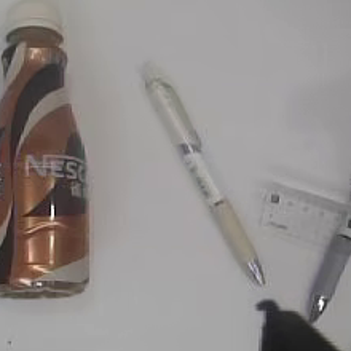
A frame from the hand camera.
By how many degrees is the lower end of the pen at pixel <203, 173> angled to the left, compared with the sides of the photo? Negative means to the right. -27
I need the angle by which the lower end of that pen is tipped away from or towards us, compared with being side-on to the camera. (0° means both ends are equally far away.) Towards us by 3 degrees.
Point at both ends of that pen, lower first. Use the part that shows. <260, 286> and <147, 64>
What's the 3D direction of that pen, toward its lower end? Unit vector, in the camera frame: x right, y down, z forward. [0.45, 0.89, -0.06]
